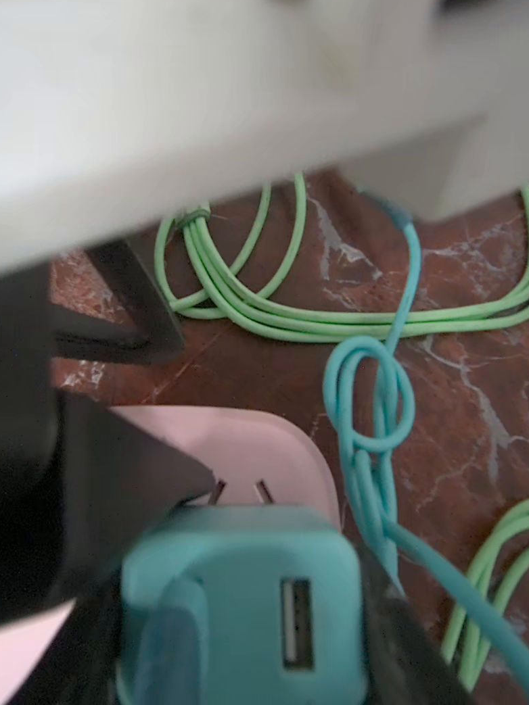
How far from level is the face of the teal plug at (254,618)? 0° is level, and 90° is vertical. 3°.
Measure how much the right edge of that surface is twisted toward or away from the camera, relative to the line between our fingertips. 0°.
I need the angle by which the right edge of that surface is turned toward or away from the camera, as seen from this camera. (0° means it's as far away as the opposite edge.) Away from the camera by 3°.
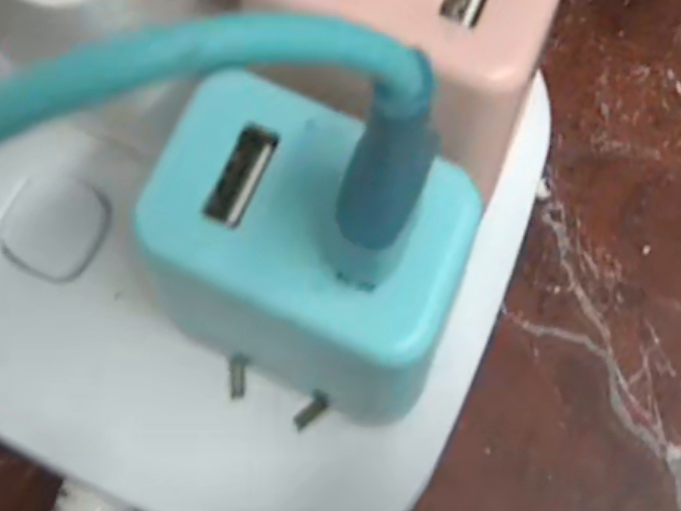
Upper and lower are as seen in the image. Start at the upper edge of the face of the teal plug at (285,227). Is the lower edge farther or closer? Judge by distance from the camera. Closer.
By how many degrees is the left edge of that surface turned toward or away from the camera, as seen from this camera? Away from the camera by 8°.
